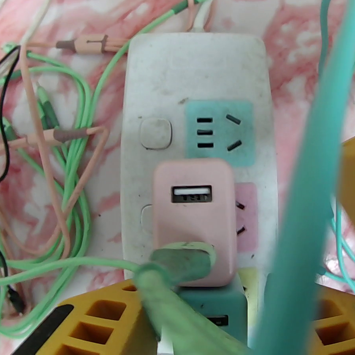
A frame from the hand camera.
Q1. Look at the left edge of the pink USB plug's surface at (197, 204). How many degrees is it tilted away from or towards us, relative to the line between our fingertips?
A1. 4° away from us

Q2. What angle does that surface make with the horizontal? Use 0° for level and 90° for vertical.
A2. 6°

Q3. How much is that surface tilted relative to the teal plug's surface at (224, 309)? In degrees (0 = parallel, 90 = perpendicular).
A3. 8°

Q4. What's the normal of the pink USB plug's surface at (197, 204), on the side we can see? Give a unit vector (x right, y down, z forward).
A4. x=-0.14, y=-0.11, z=-0.98

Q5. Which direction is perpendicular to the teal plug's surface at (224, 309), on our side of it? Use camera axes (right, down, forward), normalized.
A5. x=-0.10, y=0.02, z=-0.99

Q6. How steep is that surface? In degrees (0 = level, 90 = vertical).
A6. 7°

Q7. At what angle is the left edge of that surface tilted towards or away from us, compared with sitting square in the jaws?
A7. 1° away from us

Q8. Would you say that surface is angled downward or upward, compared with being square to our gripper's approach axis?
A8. upward

